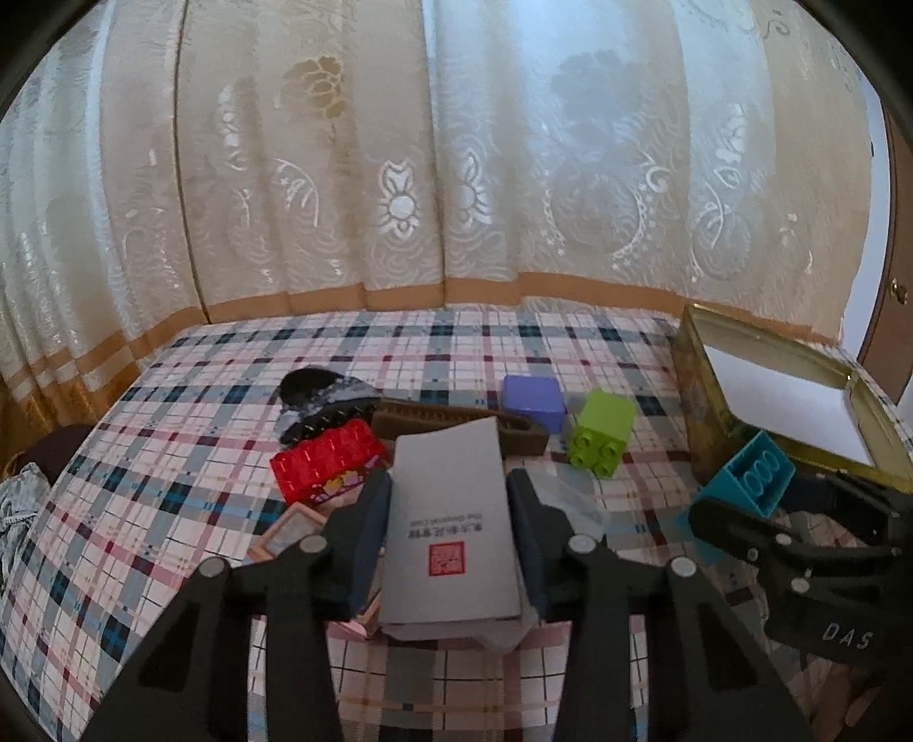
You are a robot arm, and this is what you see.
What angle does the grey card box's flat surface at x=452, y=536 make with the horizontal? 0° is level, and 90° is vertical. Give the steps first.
Normal (right, down, forward): [-0.20, -0.80, -0.57]
Up: [0.00, -0.83, -0.56]
Result: 12 degrees.

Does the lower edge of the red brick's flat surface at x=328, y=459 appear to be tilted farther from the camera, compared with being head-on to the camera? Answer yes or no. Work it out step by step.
Normal (right, down, forward): [0.12, -0.71, -0.70]
Result: No.

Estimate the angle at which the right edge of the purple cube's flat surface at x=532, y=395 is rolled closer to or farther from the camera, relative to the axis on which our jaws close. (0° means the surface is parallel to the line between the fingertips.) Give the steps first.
Normal (right, down, forward): [0.00, -0.84, -0.55]
Line between the fingertips: [1.00, 0.01, 0.04]
Result: Closer by 2 degrees.

